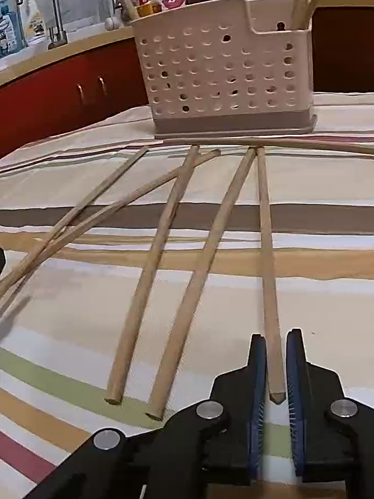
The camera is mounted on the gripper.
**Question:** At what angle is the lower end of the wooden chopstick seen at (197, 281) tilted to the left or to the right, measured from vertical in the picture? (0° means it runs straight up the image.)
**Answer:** left by 20 degrees

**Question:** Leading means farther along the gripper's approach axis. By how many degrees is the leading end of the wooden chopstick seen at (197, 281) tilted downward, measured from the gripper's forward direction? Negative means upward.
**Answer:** -28

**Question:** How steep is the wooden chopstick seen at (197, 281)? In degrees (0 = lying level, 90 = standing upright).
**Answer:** 0 degrees

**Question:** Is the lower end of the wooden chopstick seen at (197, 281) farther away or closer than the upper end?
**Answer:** closer

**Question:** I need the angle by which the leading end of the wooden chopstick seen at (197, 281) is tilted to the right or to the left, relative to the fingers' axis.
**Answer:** right by 7 degrees

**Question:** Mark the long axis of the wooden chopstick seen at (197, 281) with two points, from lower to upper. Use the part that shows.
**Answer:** (151, 417) and (251, 147)

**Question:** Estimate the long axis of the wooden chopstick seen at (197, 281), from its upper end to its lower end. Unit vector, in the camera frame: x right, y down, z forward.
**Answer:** (-0.30, 0.64, -0.70)

